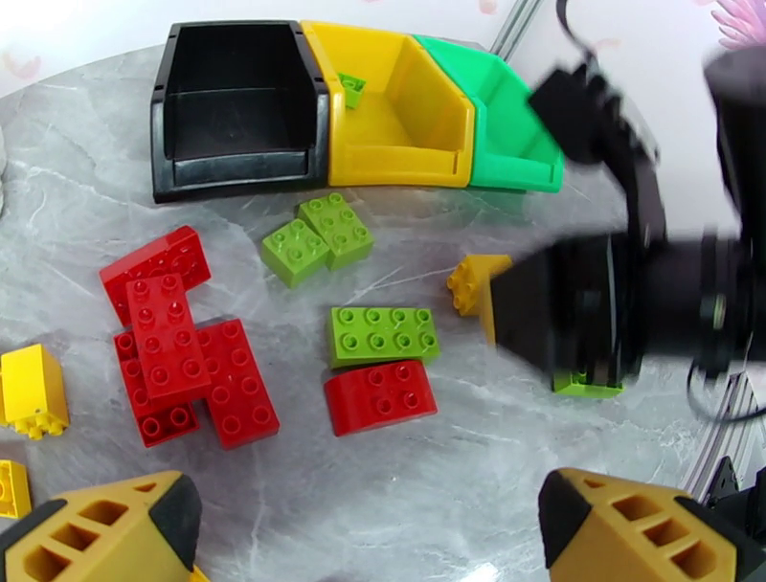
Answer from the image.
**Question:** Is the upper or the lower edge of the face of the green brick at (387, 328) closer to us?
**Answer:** lower

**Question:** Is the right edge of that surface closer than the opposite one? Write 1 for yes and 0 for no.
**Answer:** 0

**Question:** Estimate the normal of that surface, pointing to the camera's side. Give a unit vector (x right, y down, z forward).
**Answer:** x=0.29, y=-0.52, z=-0.80

